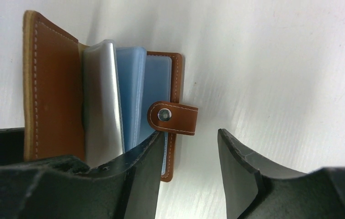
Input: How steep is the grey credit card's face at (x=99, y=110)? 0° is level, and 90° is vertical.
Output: 26 degrees
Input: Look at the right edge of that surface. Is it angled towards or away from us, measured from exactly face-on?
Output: towards
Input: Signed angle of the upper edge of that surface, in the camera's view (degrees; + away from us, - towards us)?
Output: -7
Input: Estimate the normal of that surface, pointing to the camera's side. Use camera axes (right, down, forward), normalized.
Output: (-0.53, 0.07, -0.84)
